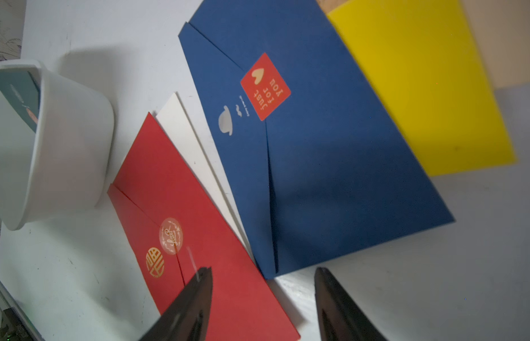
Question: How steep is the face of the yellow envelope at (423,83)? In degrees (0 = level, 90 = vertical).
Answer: 2 deg.

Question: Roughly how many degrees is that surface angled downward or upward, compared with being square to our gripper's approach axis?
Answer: 28 deg upward.

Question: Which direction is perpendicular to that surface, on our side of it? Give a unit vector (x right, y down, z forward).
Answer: (-0.41, -0.03, -0.91)

